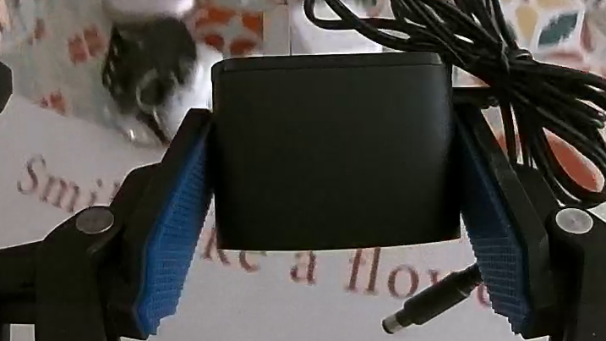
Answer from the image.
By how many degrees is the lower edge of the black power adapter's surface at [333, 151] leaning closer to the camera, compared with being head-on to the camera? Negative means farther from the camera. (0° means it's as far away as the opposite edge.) -2
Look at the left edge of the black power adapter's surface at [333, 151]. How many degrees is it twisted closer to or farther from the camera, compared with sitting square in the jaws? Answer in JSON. {"direction": "none", "degrees": 0}
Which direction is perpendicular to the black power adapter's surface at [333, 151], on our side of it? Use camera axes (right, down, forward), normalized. [-0.05, 0.07, -1.00]
